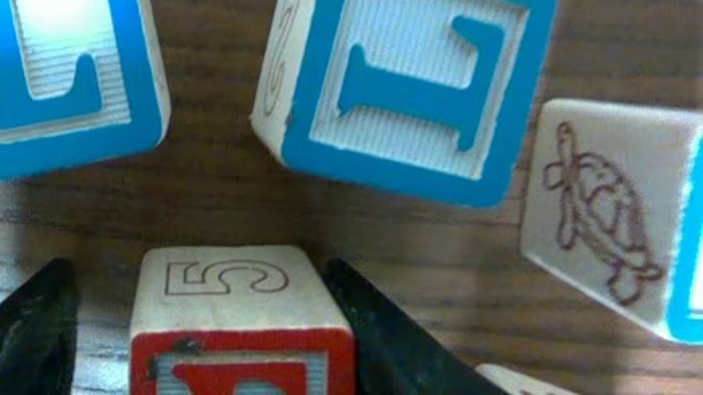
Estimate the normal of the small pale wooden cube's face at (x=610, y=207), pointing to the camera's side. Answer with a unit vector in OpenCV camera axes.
x=-0.95, y=-0.05, z=-0.30
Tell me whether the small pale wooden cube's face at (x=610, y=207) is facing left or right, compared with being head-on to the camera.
Left
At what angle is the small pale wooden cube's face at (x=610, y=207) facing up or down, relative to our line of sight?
Up by 2 deg
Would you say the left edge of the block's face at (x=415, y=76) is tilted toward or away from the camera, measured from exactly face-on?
Toward
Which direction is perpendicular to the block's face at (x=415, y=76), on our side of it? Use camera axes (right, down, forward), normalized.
x=0.30, y=0.25, z=-0.92
